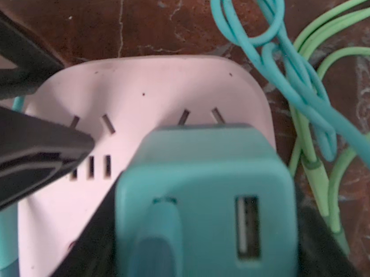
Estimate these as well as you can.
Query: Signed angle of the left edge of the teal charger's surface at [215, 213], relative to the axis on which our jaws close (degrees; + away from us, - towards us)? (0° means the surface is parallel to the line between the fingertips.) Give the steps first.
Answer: Normal (right, down, forward): (-0.05, 0.18, -0.98)
Line between the fingertips: (1.00, 0.00, -0.04)
Result: 1
